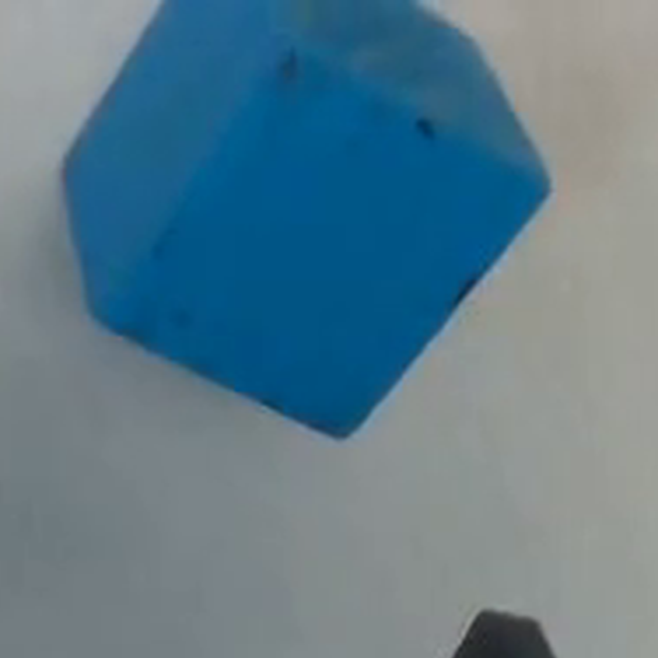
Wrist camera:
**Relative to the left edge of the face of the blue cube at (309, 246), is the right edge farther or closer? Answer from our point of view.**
Farther.

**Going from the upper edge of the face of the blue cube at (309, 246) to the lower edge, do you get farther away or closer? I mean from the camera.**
Farther away.

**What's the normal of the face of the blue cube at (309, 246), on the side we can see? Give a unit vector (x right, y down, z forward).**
[0.23, 0.52, -0.82]

